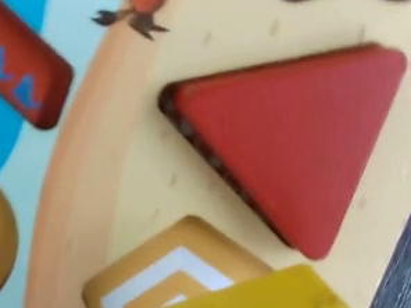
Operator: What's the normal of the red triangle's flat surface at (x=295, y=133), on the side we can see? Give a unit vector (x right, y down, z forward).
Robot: (0.24, 0.12, -0.96)
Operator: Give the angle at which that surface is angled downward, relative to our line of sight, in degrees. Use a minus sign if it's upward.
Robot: 6
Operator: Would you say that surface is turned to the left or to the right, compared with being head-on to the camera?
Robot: Right
